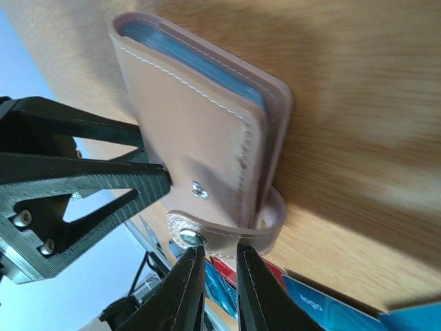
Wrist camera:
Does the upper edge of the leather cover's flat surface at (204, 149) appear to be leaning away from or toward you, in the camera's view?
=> Toward.
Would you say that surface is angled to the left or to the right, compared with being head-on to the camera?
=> Left.
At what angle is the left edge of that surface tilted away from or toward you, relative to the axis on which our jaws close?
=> 45 degrees away.
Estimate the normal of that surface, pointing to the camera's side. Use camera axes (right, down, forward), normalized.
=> (-0.71, 0.53, -0.47)
